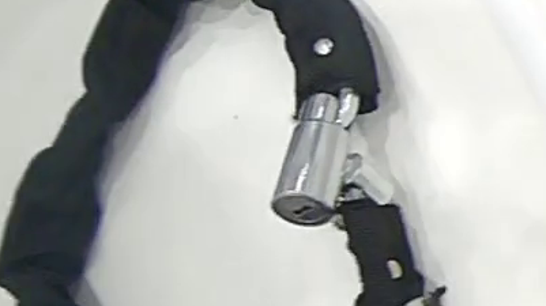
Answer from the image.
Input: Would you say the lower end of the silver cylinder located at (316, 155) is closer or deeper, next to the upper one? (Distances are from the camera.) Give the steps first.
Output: Ends: lower (300, 224); upper (333, 85)
Axis, upper to lower (right, down, forward): x=-0.20, y=0.77, z=-0.60
Result: closer
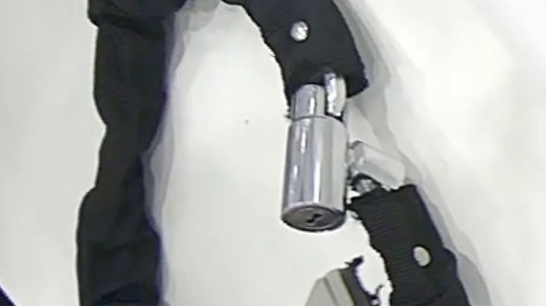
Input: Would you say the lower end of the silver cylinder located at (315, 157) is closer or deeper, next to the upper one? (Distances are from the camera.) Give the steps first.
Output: Ends: lower (315, 230); upper (315, 83)
Axis, upper to lower (right, down, forward): x=-0.04, y=0.84, z=-0.54
Result: closer
